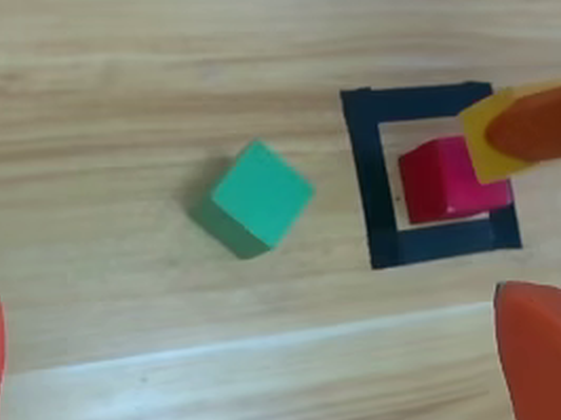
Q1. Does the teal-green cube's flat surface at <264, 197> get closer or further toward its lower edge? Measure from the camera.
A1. closer

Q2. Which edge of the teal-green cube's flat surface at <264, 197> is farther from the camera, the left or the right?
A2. right

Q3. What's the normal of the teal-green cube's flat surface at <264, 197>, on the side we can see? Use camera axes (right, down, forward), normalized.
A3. (0.37, -0.20, -0.91)

